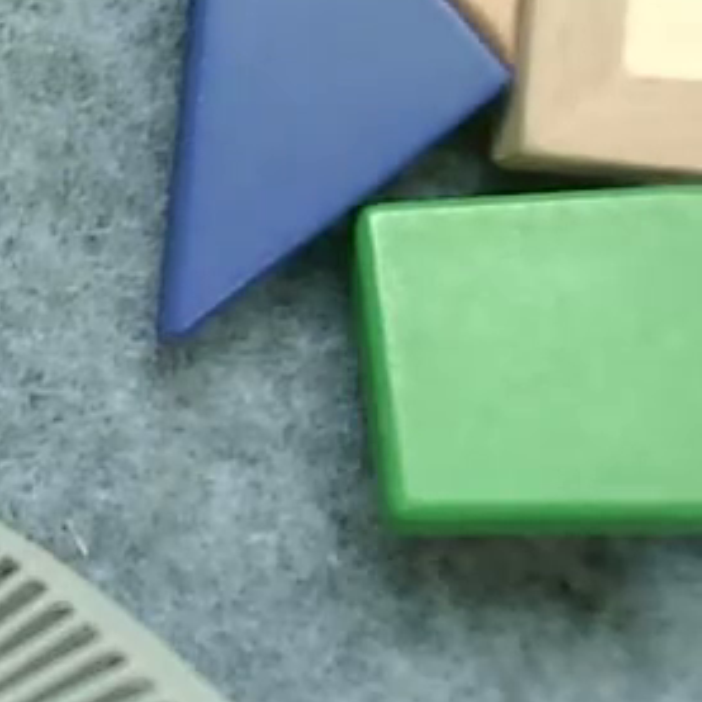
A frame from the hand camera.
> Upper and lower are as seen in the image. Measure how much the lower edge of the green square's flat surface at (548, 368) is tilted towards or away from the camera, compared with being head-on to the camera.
Towards by 7 deg
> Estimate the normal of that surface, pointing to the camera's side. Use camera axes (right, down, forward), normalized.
[0.05, -0.14, -0.99]
